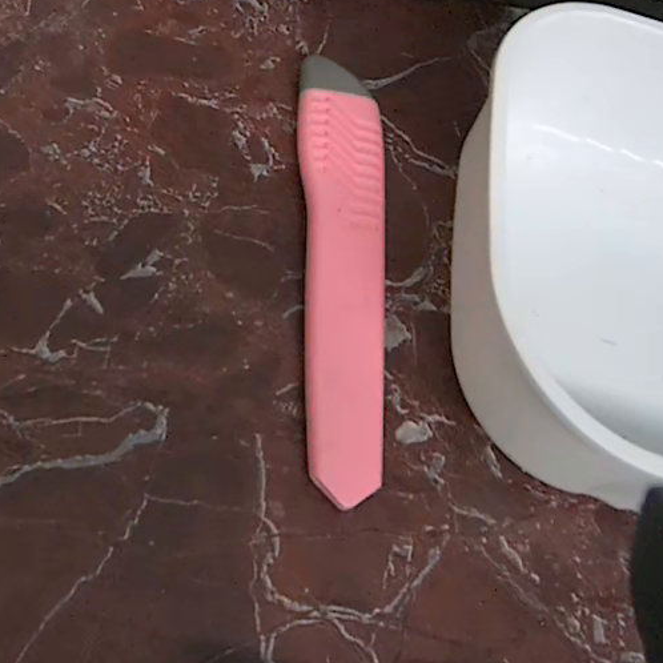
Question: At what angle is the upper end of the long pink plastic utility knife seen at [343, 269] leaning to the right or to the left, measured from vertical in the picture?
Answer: 0°

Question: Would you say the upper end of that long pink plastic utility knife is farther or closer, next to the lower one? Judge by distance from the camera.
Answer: farther

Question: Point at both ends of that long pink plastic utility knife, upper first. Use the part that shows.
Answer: [342, 56] and [345, 507]

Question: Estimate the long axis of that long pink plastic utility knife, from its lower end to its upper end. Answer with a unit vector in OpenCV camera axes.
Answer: x=0.02, y=-0.95, z=0.31

